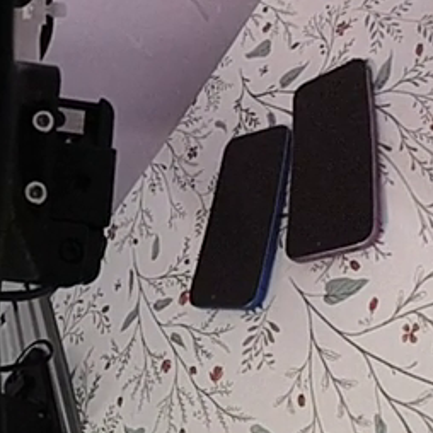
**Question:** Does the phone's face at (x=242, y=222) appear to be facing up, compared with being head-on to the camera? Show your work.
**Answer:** Normal (right, down, forward): x=-0.67, y=-0.40, z=-0.62
Result: Yep

